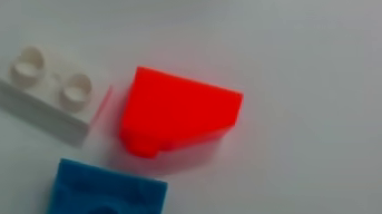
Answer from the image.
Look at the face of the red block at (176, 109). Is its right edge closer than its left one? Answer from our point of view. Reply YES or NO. NO
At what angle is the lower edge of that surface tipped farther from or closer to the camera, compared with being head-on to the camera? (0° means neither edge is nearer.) 18 degrees closer to the camera
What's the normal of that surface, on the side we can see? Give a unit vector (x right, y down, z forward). x=0.19, y=-0.30, z=-0.93
